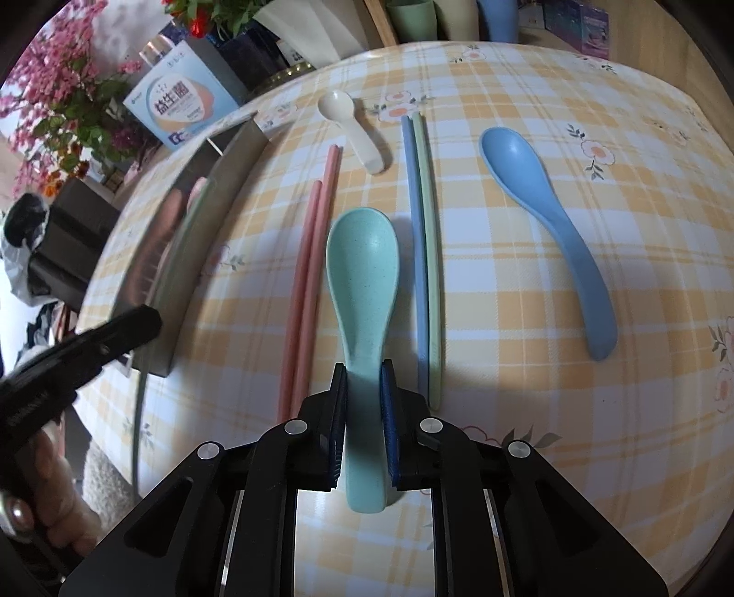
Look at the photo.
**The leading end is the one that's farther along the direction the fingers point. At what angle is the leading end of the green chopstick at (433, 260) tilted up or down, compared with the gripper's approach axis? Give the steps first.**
Ends: upper (417, 112); lower (434, 410)
Axis, lower to upper (right, down, forward): (0.06, -0.91, 0.40)
Fingers: (-0.02, -0.23, 0.97)
Result: 53 degrees up

